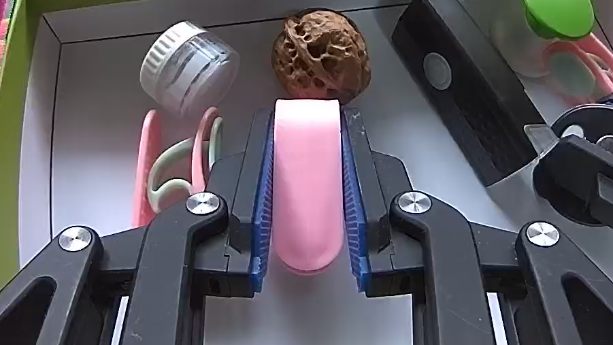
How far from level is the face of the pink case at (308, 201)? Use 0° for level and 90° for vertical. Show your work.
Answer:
Normal (right, down, forward): (0.01, -0.21, -0.98)
Up: (0.09, -0.25, -0.97)
Result: 5 deg
